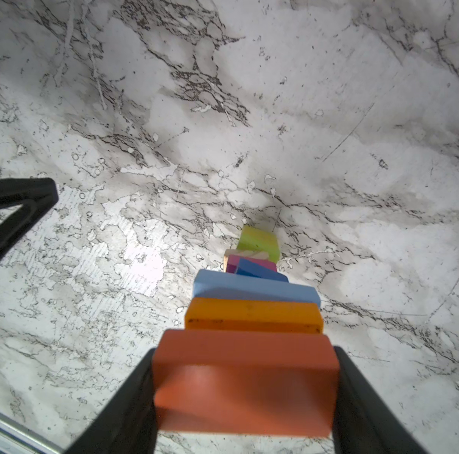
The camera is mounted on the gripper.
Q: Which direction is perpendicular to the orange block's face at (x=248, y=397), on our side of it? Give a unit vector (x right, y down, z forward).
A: [-0.07, 0.27, -0.96]
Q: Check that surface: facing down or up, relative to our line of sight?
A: down
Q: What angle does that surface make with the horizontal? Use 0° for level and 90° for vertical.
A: 2°
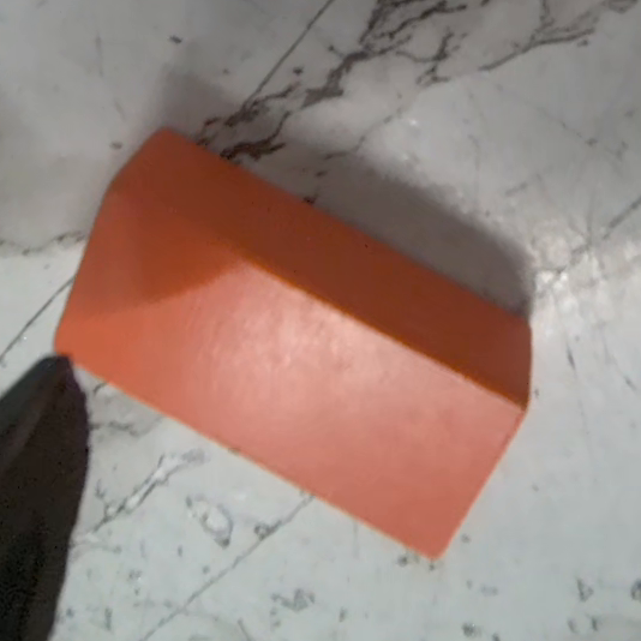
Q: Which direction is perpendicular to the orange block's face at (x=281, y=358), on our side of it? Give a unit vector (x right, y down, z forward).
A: [-0.26, 0.62, -0.74]
